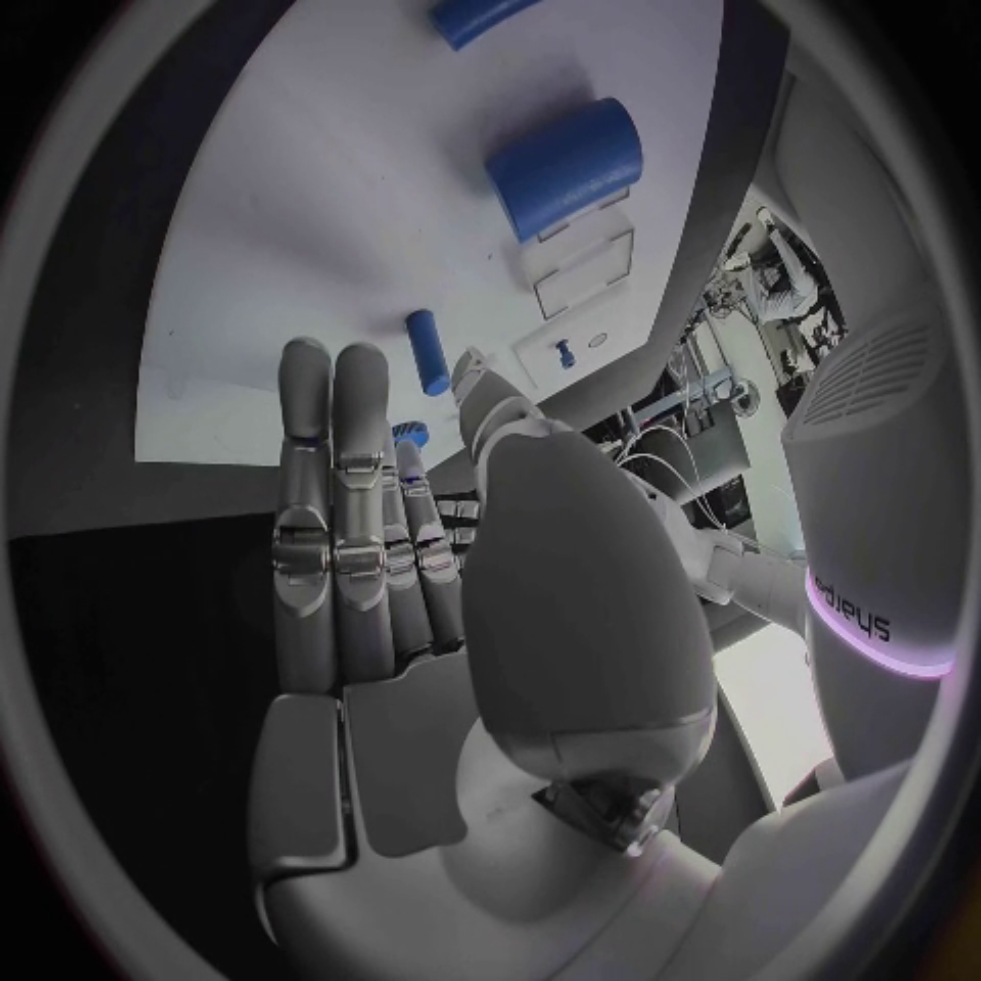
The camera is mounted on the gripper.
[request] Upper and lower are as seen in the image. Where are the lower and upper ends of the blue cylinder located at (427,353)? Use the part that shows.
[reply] (438,394) and (417,311)
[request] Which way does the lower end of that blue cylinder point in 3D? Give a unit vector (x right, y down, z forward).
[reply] [0.32, 0.94, -0.10]
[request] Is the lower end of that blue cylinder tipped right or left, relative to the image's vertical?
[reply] Right.
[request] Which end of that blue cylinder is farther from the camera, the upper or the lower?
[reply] Upper.
